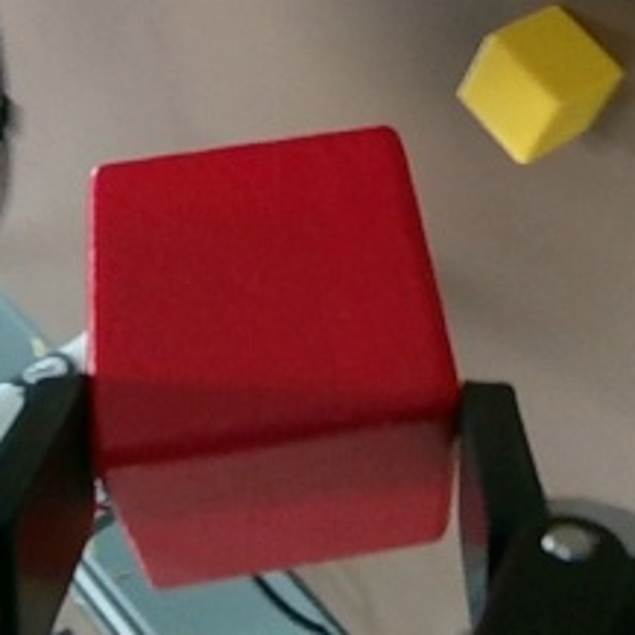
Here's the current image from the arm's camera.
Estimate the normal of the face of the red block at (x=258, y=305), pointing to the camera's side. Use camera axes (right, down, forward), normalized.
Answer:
(-0.06, -0.61, -0.79)
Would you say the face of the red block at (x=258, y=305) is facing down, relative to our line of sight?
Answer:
no
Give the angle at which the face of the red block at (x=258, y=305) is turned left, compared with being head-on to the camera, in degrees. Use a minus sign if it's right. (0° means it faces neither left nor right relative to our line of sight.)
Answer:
7
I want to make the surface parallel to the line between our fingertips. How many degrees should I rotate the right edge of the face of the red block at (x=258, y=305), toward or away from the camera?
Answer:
turn it 2° away from the camera
